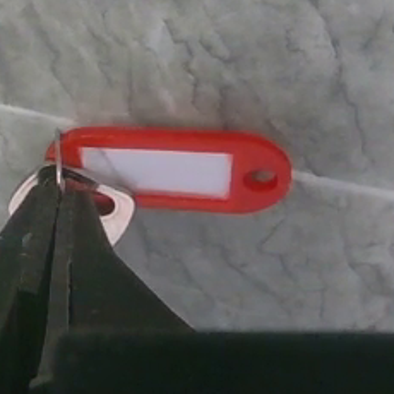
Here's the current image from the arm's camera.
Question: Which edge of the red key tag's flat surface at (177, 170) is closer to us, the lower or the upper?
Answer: Upper.

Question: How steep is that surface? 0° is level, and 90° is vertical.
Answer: 3 degrees.

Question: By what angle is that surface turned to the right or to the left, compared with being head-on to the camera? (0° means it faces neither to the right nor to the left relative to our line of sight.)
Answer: 6 degrees left.

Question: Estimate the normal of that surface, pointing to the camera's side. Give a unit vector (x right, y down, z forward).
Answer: [-0.08, 0.53, -0.84]

